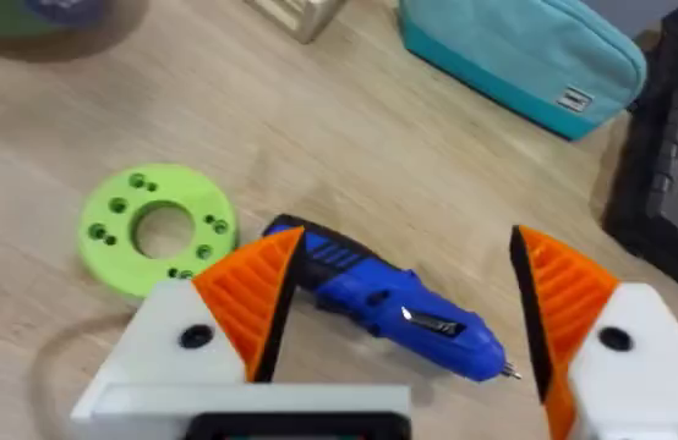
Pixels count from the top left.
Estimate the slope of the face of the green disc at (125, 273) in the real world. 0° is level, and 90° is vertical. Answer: 0 deg
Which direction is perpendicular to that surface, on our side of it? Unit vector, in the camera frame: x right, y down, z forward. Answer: [0.26, -0.19, -0.95]
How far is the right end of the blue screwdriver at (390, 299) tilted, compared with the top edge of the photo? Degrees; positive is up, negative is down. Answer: -33
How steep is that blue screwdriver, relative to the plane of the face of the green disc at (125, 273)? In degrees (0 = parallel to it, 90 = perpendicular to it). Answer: 7 deg
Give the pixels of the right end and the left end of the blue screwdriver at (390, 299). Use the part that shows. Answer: (518, 381) and (270, 222)
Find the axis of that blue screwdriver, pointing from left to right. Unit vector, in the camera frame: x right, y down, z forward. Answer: [0.83, 0.55, 0.00]
